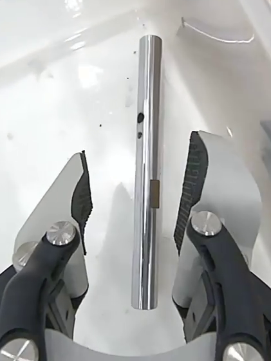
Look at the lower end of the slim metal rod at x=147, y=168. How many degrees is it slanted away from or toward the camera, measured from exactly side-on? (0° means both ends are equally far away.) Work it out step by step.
Ends: lower x=143, y=309; upper x=148, y=34
Axis, upper to lower (right, down, forward): [-0.02, 1.00, -0.09]
Result: toward by 9 deg

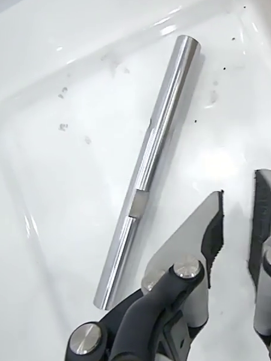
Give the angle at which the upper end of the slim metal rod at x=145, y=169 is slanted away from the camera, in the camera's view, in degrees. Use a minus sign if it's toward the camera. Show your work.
Ends: upper x=188, y=36; lower x=101, y=309
Axis, lower to upper (right, down, forward): [0.29, -0.96, -0.06]
Result: -1

